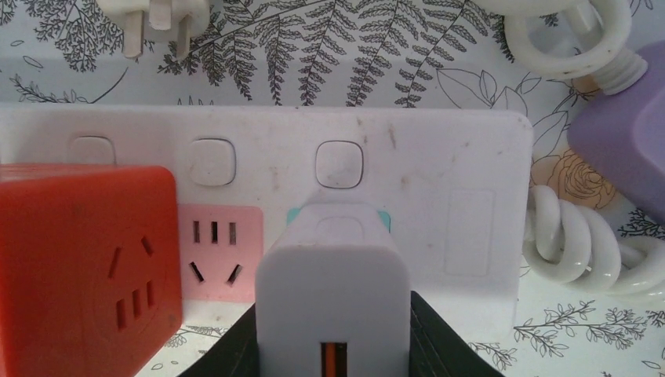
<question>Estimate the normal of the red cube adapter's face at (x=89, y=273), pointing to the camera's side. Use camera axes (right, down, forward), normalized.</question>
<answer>[1.00, 0.00, -0.07]</answer>
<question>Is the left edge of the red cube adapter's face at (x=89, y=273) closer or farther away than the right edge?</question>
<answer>Closer</answer>
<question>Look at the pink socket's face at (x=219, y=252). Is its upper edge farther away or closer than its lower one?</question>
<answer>Closer</answer>
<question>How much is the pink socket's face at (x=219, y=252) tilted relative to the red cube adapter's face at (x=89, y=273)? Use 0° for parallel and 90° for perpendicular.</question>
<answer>90°</answer>
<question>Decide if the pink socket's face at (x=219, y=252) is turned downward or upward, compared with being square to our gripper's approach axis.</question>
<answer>Up</answer>
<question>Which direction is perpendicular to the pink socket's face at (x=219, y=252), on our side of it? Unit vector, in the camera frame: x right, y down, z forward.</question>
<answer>[-0.07, 0.13, -0.99]</answer>
